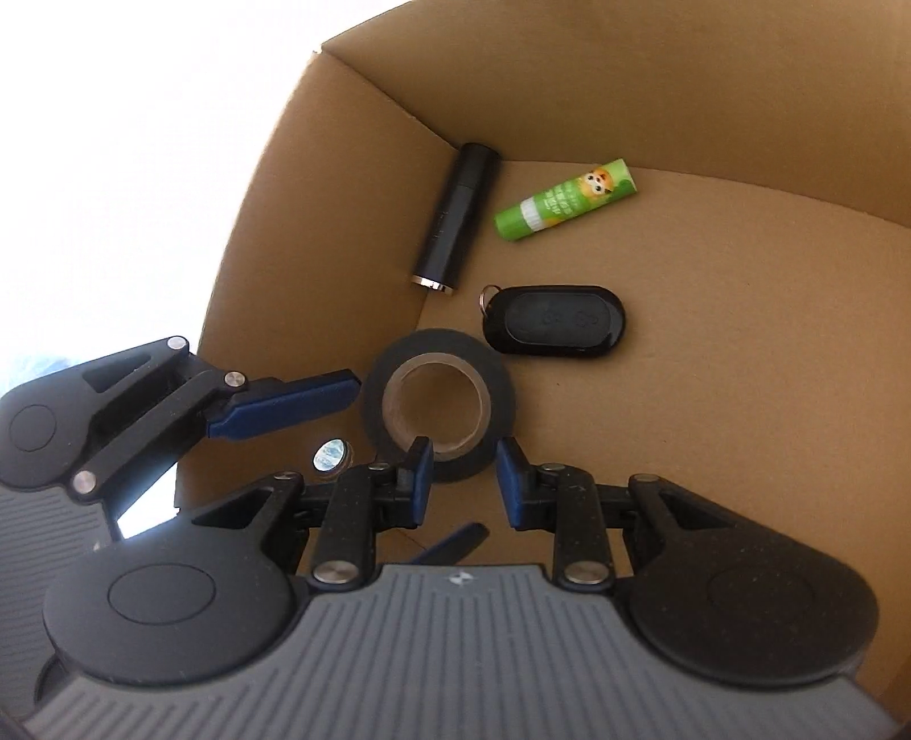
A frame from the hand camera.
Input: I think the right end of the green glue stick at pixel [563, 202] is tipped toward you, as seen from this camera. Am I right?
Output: yes
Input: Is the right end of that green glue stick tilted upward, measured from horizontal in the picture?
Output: yes
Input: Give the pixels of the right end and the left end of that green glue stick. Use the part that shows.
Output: [631, 174] and [496, 231]
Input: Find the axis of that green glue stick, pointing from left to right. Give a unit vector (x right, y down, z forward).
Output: [0.80, -0.25, -0.55]
